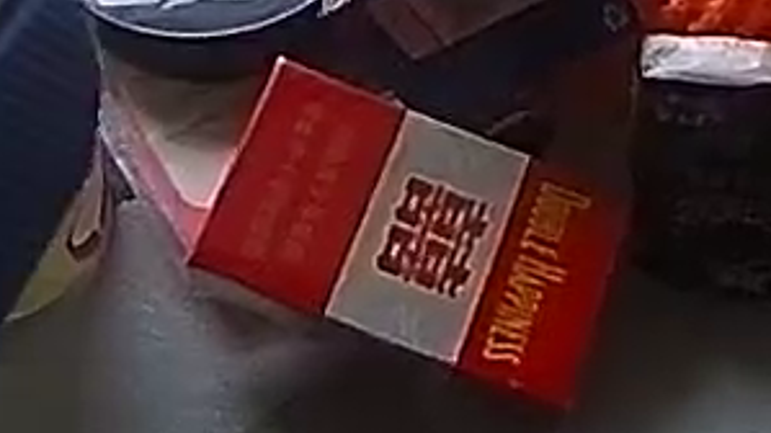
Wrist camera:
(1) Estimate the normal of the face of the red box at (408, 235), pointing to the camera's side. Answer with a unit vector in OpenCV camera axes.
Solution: (0.06, -0.32, -0.95)
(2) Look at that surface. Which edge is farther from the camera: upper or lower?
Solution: the upper edge
